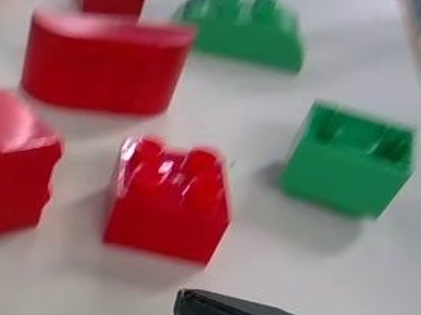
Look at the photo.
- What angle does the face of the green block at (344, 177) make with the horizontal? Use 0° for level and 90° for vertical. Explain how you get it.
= Normal (right, down, forward): [-0.25, 0.36, -0.90]
Up: [0.32, -0.81, -0.49]
Result: 86°
